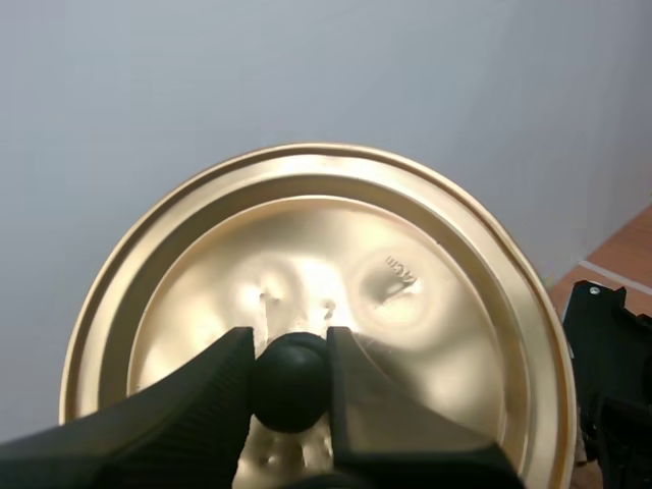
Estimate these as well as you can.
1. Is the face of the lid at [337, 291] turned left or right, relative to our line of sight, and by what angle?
left by 4 degrees
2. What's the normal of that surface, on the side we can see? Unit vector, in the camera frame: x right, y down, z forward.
[-0.10, -0.24, -0.97]
